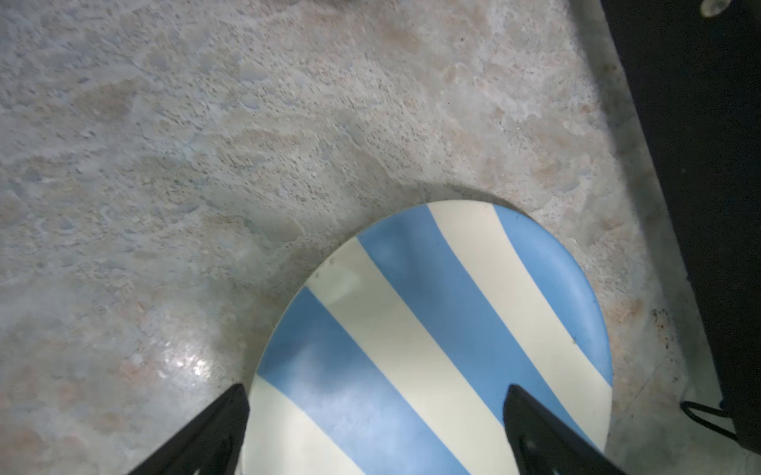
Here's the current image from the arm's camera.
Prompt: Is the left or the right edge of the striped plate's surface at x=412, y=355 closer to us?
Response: the left edge

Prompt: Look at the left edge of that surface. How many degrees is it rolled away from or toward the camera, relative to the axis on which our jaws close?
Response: toward the camera by 14°

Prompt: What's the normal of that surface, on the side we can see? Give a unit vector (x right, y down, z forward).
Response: x=0.28, y=0.03, z=-0.96

